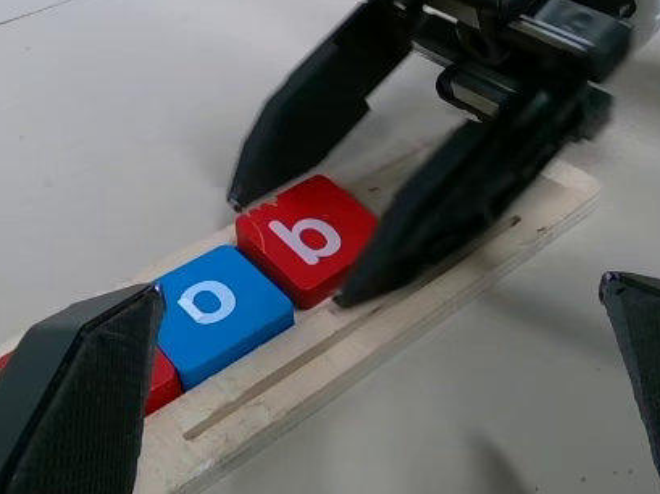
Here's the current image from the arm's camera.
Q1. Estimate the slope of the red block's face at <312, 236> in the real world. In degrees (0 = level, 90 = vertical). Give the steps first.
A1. Normal (right, down, forward): [0.04, -0.69, -0.72]
Up: [-0.04, -0.75, -0.66]
Result: 7 deg

